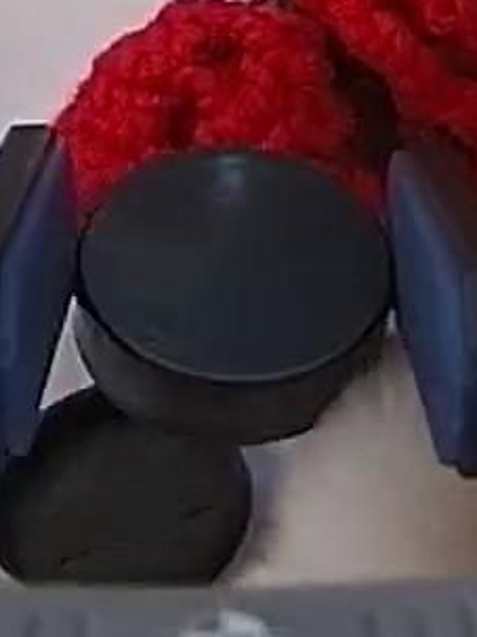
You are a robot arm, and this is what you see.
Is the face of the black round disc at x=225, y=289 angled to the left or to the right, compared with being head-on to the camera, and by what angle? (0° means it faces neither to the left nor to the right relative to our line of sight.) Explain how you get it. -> Normal (right, down, forward): (-0.05, -0.52, -0.86)
Result: left by 4°
